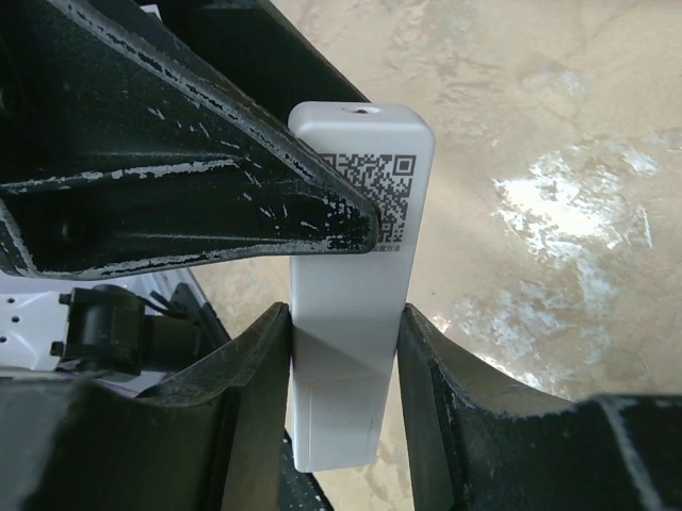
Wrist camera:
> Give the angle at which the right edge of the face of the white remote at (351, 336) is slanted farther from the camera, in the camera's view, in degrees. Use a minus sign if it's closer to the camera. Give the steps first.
Normal (right, down, forward): [0.06, 0.55, -0.83]
Result: 7
